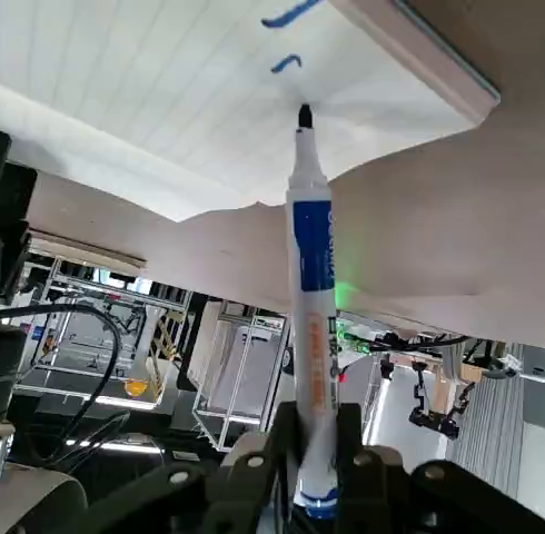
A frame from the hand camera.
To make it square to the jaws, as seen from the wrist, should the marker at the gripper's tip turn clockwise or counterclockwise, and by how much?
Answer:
turn it clockwise by 1°
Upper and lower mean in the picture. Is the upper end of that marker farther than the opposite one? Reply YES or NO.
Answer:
NO
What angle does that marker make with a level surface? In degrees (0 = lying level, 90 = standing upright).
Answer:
65°
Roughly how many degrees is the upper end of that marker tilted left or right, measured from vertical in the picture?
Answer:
left by 3°
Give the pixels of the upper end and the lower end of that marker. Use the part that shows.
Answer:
[304, 105] and [323, 518]
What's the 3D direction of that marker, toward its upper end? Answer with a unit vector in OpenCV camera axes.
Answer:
(-0.06, -0.99, -0.14)
